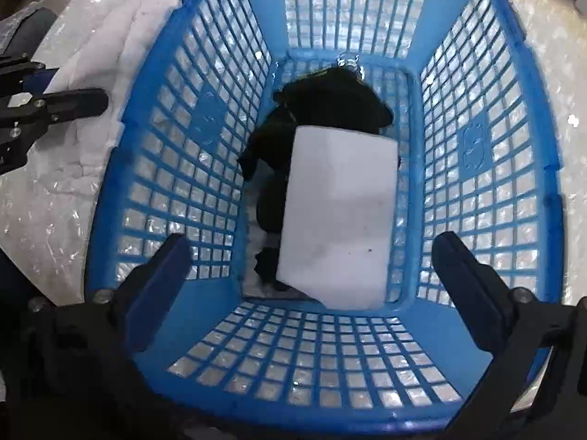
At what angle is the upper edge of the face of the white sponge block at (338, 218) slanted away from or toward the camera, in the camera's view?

1° away

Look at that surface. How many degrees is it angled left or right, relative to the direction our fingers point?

7° right

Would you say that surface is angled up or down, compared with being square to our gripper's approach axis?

Up

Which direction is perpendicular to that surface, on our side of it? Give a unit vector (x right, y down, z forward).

(0.05, -0.02, -1.00)

